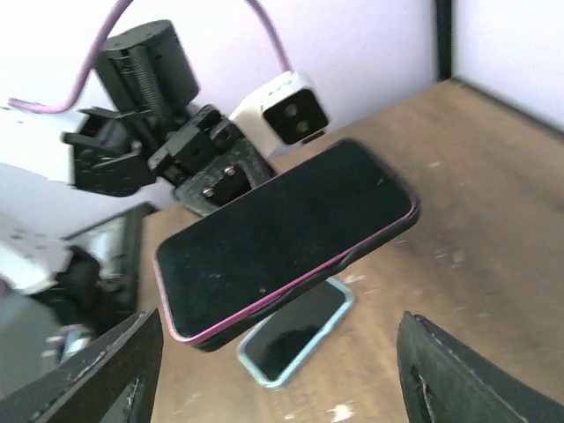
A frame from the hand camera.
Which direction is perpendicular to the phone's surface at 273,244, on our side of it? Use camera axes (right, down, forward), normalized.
[-0.27, -0.56, -0.78]

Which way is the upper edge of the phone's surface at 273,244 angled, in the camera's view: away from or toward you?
Away

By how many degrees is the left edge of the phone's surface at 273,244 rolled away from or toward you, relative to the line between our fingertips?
Away by 15°

